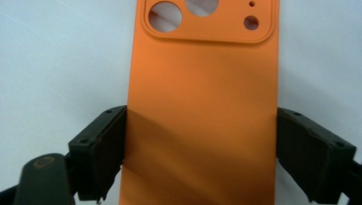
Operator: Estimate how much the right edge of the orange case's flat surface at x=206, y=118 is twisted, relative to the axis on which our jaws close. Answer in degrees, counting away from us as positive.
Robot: -1
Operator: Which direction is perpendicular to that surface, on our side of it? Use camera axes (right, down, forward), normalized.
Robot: x=-0.02, y=-0.05, z=-1.00
